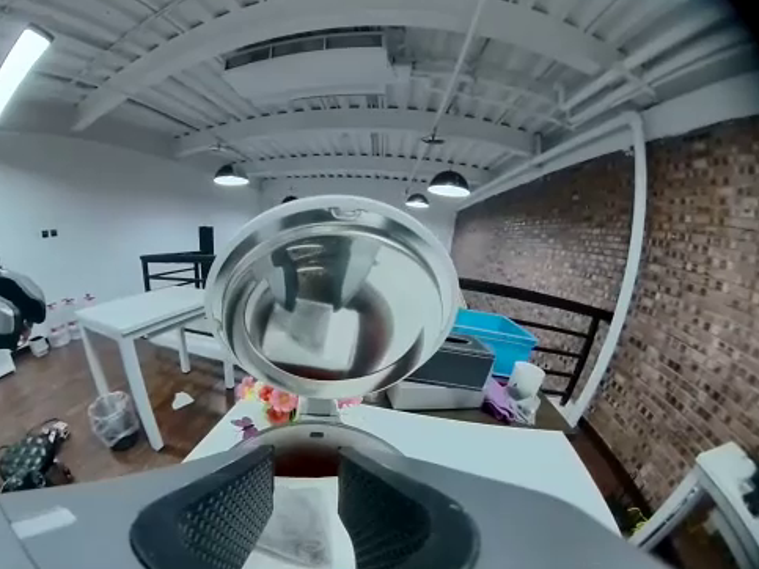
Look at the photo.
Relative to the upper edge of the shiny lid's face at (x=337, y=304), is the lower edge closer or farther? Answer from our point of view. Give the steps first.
Normal (right, down, forward): [0.18, 0.52, -0.83]
Result: farther
